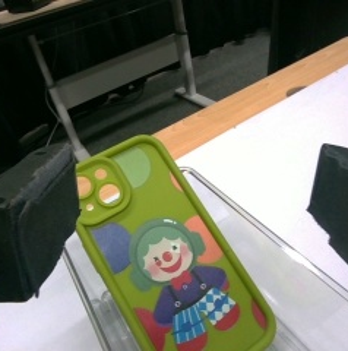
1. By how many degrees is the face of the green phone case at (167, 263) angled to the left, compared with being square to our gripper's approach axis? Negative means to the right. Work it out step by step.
Normal (right, down, forward): [0.16, -0.35, -0.92]
Fingers: [0.00, -0.30, 0.95]
Result: -12
